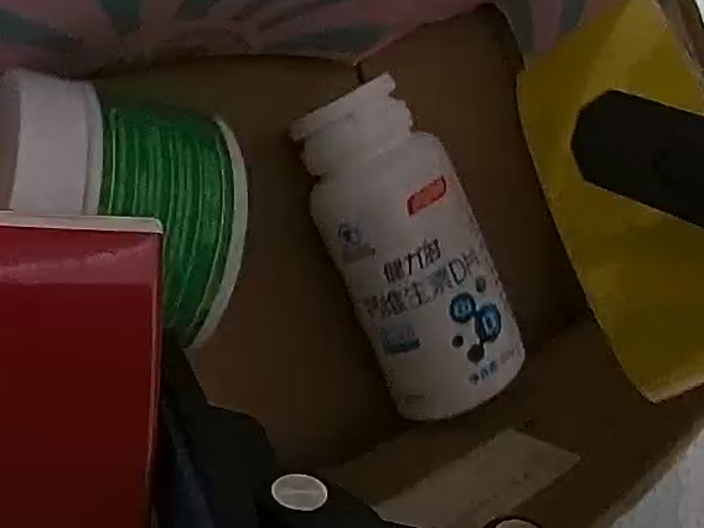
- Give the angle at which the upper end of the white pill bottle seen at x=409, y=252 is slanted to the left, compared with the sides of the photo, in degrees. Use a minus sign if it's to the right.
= 22
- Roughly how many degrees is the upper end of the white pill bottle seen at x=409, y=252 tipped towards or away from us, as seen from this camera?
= 9° towards
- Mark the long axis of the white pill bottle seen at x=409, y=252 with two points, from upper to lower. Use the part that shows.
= x=338, y=97 and x=468, y=411
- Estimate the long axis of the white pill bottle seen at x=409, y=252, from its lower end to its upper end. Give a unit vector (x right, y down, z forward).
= [-0.41, -0.90, -0.13]
